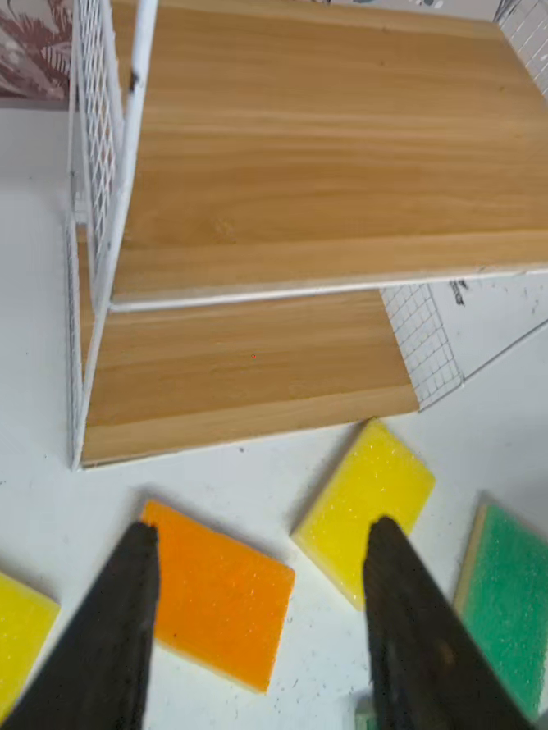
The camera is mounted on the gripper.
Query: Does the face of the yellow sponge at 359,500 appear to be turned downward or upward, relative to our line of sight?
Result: Up
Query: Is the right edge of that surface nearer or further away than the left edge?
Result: Further away
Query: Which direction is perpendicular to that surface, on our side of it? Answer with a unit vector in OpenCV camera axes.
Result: (0.32, -0.34, -0.89)
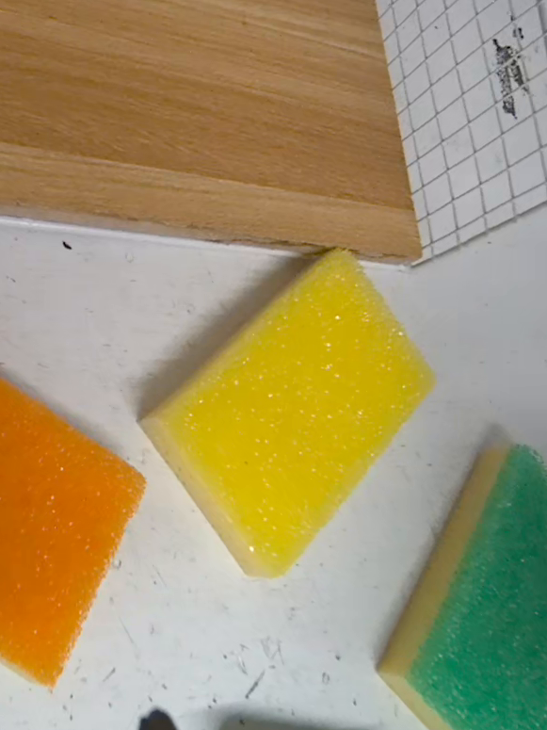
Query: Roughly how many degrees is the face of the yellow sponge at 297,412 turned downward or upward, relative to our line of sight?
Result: Up by 13 deg
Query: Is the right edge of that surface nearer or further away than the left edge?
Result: Further away
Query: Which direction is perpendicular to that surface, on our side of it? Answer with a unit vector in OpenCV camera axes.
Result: (0.61, -0.23, -0.76)
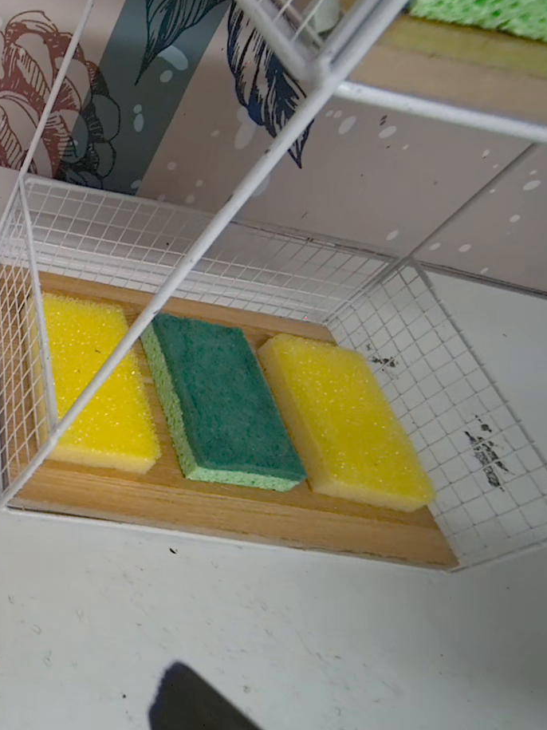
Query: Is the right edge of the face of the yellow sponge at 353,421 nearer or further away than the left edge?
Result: Further away
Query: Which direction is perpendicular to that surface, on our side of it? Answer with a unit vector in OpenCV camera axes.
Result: (0.57, -0.63, -0.53)
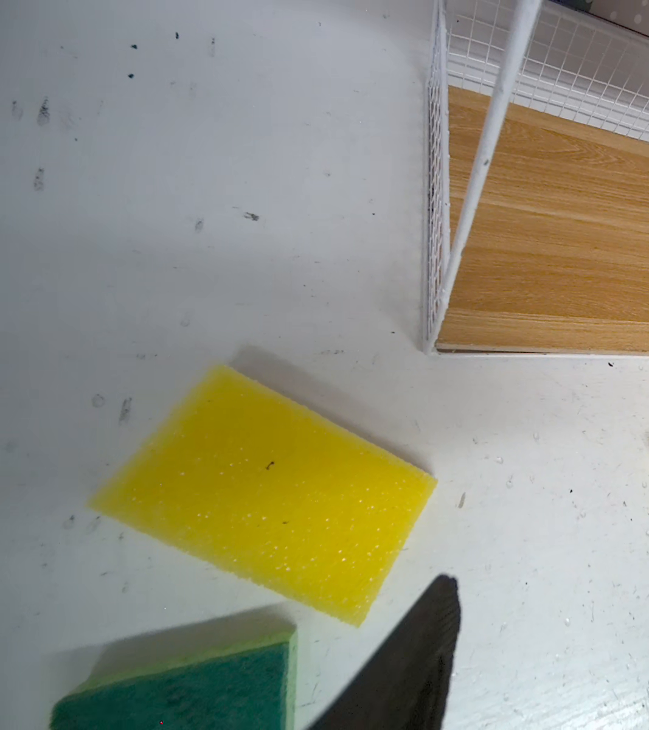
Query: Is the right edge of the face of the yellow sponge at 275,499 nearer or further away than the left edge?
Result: Nearer
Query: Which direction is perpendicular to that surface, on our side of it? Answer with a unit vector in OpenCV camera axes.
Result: (-0.09, -0.27, -0.96)
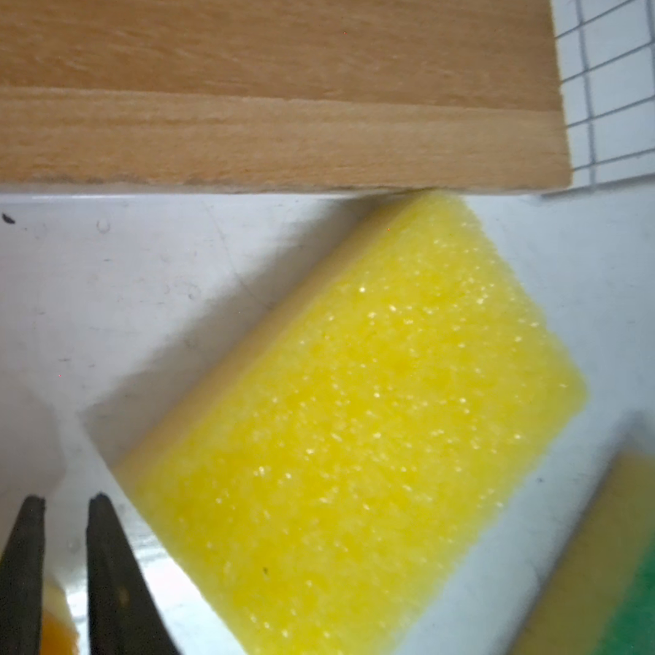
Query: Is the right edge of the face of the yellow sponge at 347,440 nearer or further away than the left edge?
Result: Further away
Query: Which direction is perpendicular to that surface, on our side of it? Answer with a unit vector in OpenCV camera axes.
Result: (0.66, 0.03, -0.75)
